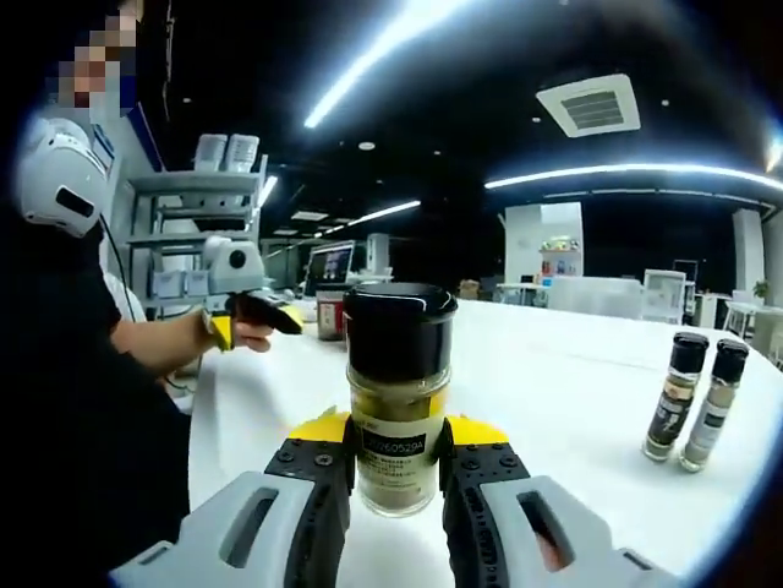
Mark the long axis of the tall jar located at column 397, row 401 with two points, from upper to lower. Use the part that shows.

column 397, row 283 and column 398, row 516

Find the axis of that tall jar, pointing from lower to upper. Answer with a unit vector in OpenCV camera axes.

(-0.01, -0.99, -0.15)

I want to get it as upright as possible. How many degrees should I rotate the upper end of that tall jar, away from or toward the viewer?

Turn it 3° away from the viewer

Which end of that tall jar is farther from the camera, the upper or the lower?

Lower

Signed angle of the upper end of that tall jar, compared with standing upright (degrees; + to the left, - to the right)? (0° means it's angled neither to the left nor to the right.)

0

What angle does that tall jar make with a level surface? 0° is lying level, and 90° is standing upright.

87°

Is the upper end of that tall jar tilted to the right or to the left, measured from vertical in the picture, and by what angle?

0°

